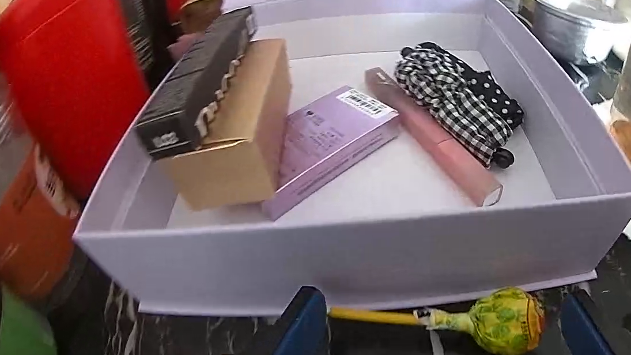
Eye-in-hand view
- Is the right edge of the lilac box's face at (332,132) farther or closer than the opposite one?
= closer
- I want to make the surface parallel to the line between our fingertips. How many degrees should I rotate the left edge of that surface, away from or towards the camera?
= turn it away from the camera by 3 degrees
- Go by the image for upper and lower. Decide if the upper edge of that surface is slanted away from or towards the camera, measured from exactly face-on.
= away
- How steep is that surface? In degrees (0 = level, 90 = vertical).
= 1 degree
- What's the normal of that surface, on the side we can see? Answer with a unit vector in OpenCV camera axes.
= (-0.20, -0.69, -0.70)
